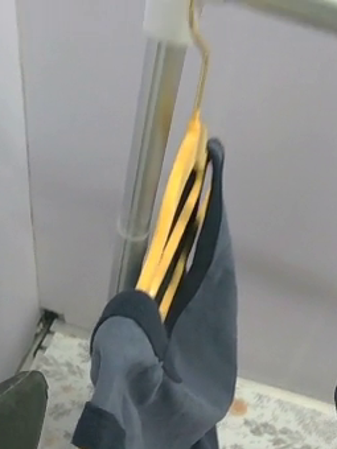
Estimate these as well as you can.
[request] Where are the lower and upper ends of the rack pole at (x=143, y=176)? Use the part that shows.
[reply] (x=122, y=297) and (x=166, y=42)
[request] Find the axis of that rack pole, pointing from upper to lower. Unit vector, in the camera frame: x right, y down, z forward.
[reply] [-0.18, 0.76, 0.63]
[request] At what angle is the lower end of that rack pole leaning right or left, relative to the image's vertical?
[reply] left by 10 degrees
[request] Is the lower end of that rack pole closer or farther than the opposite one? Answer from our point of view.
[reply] farther
